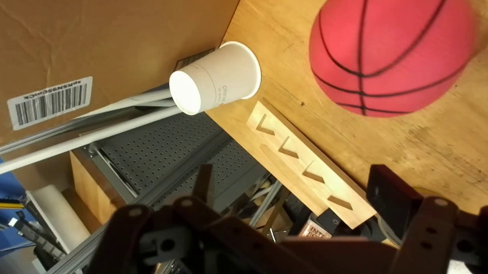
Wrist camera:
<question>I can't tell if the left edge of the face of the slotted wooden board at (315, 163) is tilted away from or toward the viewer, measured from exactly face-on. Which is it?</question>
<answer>away</answer>
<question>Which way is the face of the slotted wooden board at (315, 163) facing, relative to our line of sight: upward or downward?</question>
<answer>down</answer>
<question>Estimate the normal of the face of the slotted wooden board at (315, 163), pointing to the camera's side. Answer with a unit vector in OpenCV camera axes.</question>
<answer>(-0.65, 0.34, -0.68)</answer>
